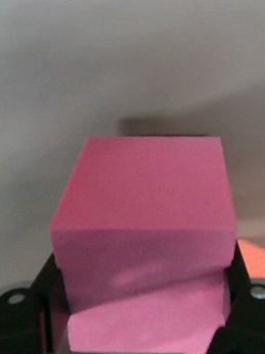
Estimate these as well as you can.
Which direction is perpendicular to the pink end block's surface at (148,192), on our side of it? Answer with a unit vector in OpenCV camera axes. (-0.04, -0.81, -0.59)
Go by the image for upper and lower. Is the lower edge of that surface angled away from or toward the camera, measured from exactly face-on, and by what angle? 52° toward
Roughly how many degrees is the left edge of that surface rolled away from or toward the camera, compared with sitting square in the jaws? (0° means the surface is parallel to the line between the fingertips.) 1° toward
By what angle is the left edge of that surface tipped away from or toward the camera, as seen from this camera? 2° away
